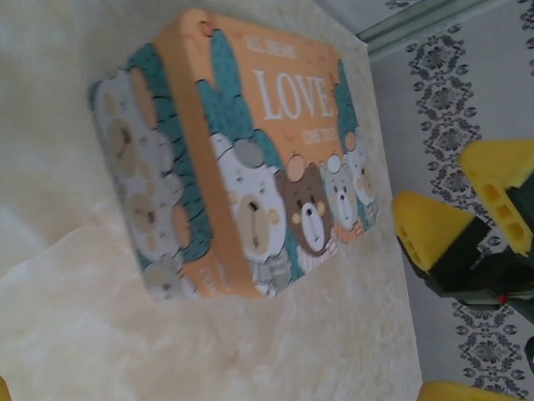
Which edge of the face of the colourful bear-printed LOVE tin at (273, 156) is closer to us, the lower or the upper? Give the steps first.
Normal (right, down, forward): x=0.82, y=-0.21, z=-0.54
Result: The lower edge
